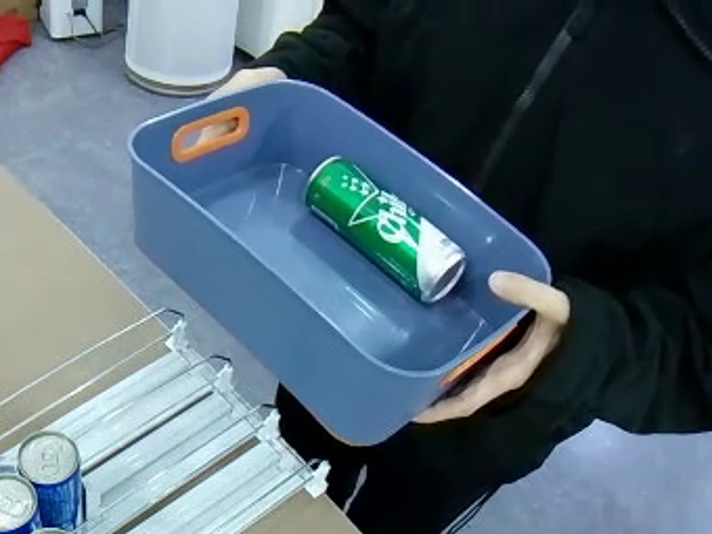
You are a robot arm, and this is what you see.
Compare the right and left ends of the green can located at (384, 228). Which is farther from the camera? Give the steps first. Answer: Ends: right (453, 286); left (312, 173)
Axis, left to right (right, down, forward): [0.72, 0.61, -0.34]
Result: The left end.
